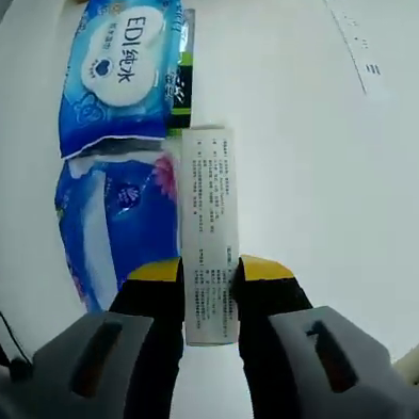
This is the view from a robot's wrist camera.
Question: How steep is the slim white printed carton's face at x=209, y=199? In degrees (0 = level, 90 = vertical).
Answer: 10 deg

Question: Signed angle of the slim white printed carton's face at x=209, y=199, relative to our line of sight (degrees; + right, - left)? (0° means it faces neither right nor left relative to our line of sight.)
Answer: -3

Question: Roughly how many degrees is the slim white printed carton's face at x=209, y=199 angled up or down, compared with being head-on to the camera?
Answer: 8 deg up

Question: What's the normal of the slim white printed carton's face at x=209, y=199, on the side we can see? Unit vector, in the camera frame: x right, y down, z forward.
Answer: [-0.06, -0.09, -0.99]

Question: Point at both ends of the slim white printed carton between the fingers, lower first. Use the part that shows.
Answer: x=209, y=346 and x=206, y=126

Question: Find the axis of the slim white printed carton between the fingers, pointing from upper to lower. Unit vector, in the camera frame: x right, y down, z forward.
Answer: [0.01, 0.99, -0.12]

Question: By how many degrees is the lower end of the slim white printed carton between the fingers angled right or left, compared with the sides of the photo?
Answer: 1 deg right

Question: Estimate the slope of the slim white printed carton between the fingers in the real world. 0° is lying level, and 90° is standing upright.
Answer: 11 deg

